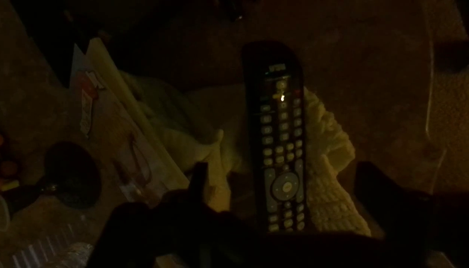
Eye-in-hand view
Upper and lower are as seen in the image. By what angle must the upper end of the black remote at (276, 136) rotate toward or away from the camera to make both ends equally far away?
Turn it 20 deg away from the camera.
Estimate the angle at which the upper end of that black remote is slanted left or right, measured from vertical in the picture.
4 deg left.
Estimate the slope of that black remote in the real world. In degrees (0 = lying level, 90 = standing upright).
4 deg.
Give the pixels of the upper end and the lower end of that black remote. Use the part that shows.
(269, 39) and (283, 233)
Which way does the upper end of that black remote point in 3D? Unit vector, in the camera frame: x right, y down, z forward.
x=-0.11, y=-0.95, z=-0.28
